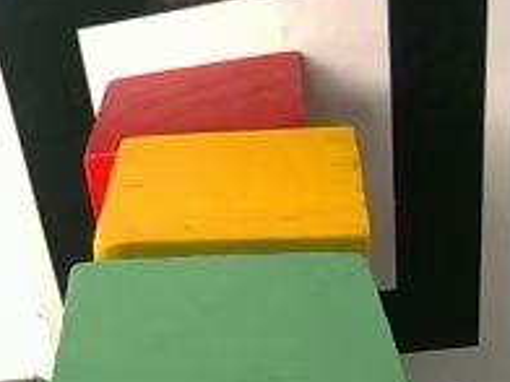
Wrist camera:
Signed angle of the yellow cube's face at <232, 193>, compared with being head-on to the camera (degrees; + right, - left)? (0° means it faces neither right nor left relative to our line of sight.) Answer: -5
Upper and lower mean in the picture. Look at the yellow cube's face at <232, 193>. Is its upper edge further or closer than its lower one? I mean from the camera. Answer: further
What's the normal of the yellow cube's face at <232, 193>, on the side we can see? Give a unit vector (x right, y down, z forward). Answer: (-0.02, -0.93, -0.37)
